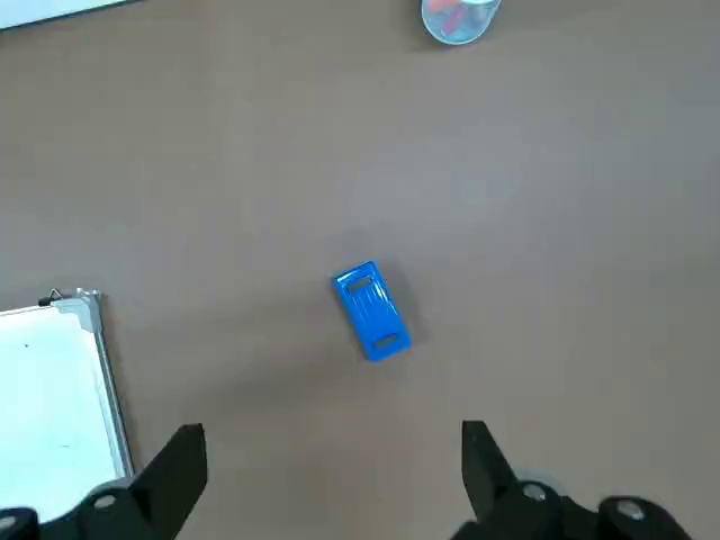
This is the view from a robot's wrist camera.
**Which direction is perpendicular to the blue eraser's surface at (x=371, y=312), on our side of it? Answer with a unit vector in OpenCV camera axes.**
x=0.01, y=0.05, z=-1.00

